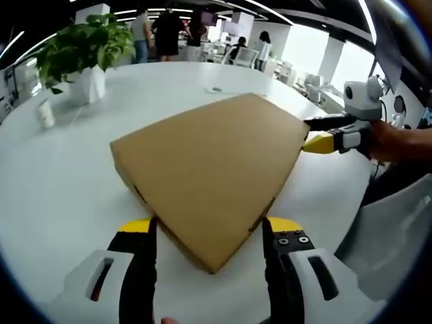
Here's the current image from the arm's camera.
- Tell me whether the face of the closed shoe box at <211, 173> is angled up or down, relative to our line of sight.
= Up
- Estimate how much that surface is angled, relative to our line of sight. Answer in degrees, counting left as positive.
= -12
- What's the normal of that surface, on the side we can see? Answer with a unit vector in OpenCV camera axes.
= x=0.19, y=-0.65, z=-0.73
